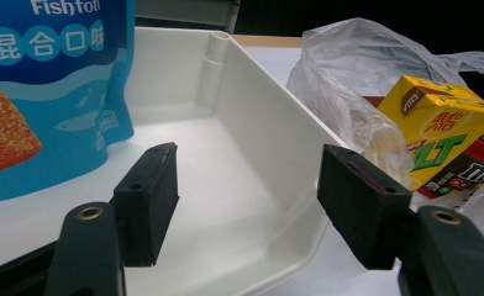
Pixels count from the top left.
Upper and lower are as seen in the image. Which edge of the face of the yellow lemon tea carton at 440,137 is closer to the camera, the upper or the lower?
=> the upper edge
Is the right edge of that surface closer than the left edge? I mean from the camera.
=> no
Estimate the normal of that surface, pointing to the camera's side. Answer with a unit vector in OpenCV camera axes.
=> (0.14, 0.67, -0.73)
